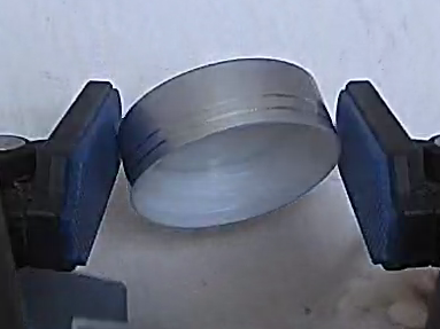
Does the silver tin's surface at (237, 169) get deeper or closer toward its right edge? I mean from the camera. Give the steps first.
Normal (right, down, forward): [0.23, 0.83, -0.51]
Result: Deeper.

